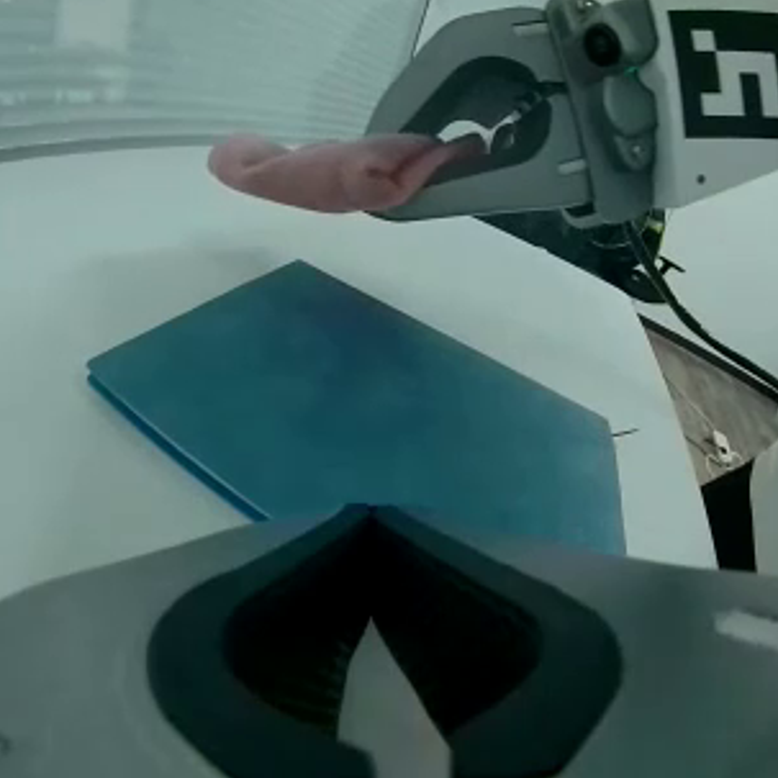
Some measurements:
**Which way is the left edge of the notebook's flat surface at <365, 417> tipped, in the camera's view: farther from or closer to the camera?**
closer to the camera

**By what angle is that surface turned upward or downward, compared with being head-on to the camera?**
upward by 44 degrees

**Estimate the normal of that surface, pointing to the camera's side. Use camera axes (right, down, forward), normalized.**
(0.33, -0.71, -0.62)

